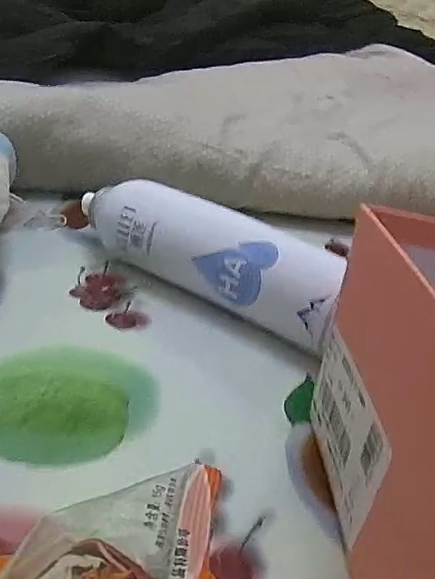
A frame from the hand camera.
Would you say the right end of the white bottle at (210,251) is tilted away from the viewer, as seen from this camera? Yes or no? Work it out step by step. Ends: right (333,313); left (83,198)
Axis, left to right (right, down, forward): x=0.82, y=0.40, z=-0.41
Result: no
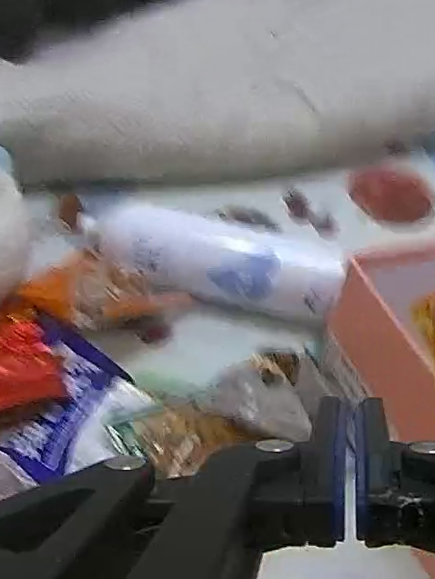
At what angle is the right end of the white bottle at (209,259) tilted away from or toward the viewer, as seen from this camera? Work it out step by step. Ends: right (340,295); left (80,221)
Axis, left to right (right, down, forward): x=0.96, y=0.27, z=-0.10
Result: 7 degrees toward
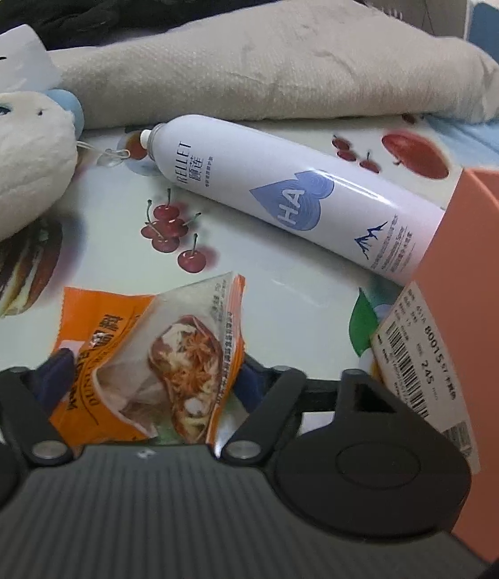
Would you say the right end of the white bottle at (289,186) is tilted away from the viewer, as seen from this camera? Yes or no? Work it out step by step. Ends: right (427,255); left (140,136)
Axis, left to right (right, down, forward): x=0.89, y=0.44, z=-0.11
Result: no
